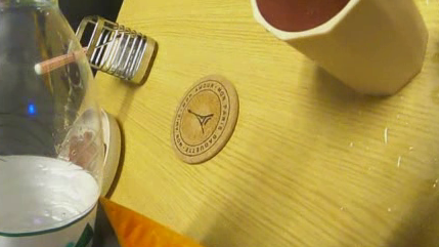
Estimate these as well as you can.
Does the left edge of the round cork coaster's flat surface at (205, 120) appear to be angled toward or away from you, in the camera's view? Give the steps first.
Normal (right, down, forward): x=-0.66, y=-0.30, z=-0.69
Result: away
